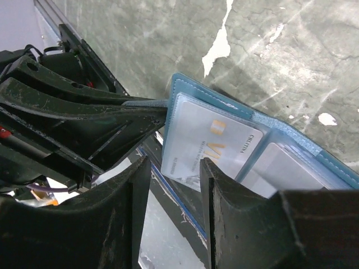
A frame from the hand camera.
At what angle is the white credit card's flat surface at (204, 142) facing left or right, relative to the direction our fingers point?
left by 23 degrees
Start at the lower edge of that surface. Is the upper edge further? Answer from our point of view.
nope
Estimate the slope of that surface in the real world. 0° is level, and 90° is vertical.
28 degrees
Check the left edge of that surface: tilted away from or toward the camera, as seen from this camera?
away from the camera
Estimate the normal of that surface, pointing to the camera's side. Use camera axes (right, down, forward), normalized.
(-0.40, 0.61, -0.68)
